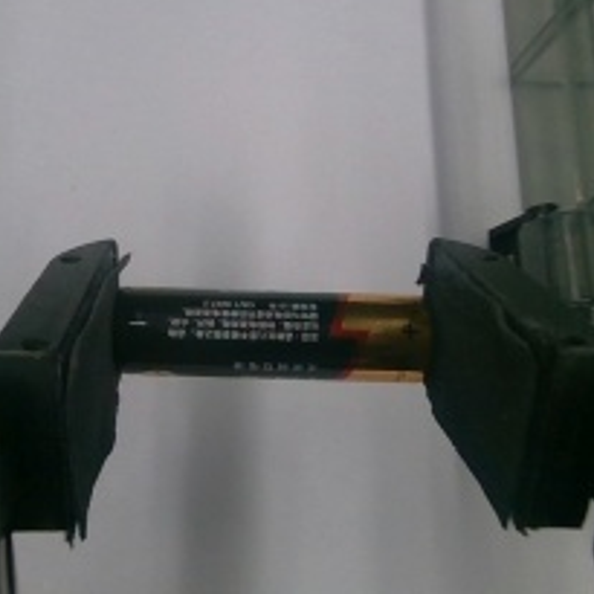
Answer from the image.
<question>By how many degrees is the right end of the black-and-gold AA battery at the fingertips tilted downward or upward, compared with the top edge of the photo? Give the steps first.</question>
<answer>Ends: right (427, 339); left (115, 330)
Result: 2 degrees down.</answer>
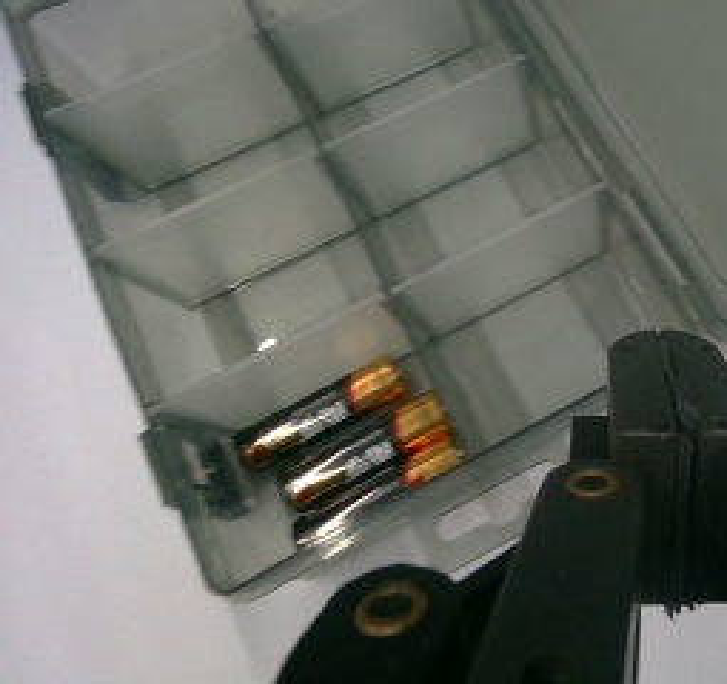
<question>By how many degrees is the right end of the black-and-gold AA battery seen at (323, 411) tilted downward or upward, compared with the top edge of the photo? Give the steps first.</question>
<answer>Ends: right (399, 371); left (240, 454)
Result: 28 degrees up.</answer>
